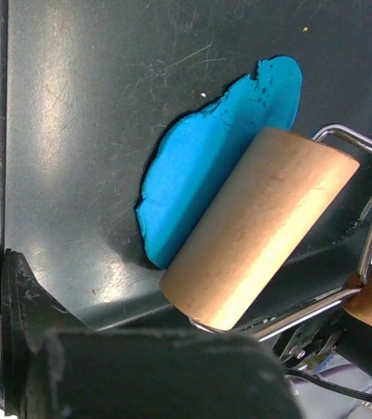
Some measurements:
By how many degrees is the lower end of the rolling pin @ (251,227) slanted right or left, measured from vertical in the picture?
Left by 36 degrees
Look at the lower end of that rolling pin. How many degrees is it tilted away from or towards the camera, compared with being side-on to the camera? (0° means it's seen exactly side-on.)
Away by 3 degrees
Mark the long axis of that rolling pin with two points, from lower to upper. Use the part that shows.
(186,317) and (329,121)
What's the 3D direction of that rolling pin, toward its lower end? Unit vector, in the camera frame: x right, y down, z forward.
x=-0.51, y=0.86, z=0.09
